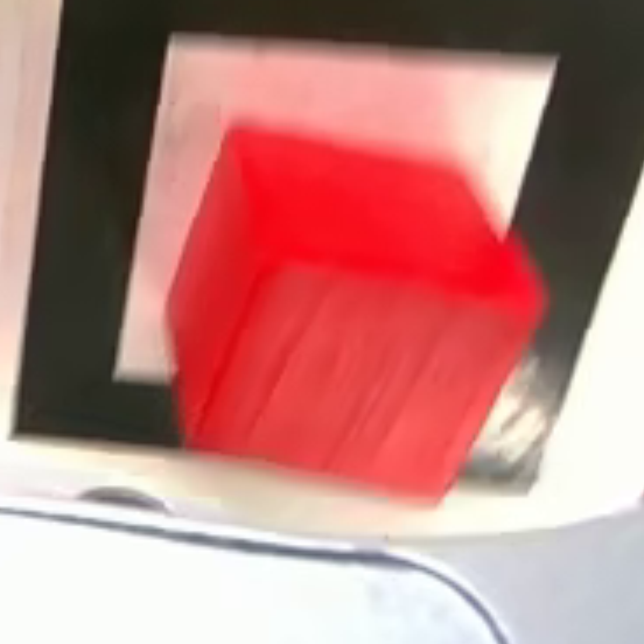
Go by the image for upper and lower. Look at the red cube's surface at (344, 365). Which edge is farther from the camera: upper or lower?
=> Lower
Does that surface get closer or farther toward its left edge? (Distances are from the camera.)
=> Closer
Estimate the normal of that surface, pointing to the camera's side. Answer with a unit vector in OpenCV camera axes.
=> [0.20, 0.61, -0.77]
